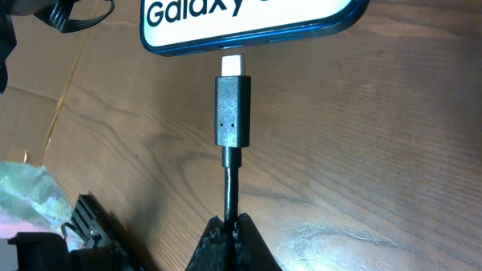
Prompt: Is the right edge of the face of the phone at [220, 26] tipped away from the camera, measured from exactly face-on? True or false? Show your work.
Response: Normal (right, down, forward): x=-0.47, y=-0.02, z=-0.88
Result: False

